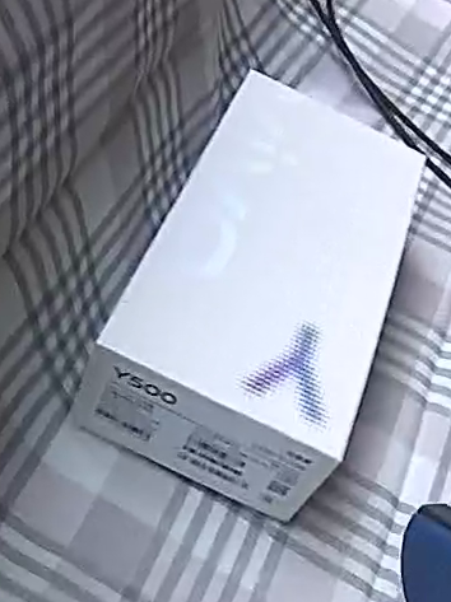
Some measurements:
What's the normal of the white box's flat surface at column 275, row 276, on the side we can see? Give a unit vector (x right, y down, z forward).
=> x=0.31, y=-0.59, z=-0.75
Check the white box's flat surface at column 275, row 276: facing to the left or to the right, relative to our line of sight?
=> to the right
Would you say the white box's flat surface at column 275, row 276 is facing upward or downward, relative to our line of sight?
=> upward
